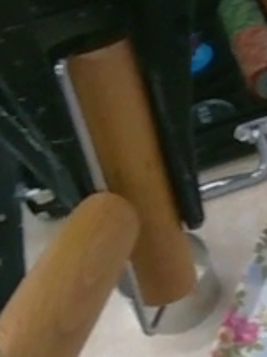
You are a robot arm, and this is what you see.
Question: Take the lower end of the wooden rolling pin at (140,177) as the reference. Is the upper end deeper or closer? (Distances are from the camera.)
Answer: Closer.

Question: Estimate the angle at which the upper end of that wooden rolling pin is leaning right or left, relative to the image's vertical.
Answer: Left by 19 degrees.

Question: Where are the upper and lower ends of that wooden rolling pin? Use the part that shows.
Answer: (95,47) and (182,299)

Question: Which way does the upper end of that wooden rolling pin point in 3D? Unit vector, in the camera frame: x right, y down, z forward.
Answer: [-0.30, -0.88, -0.37]

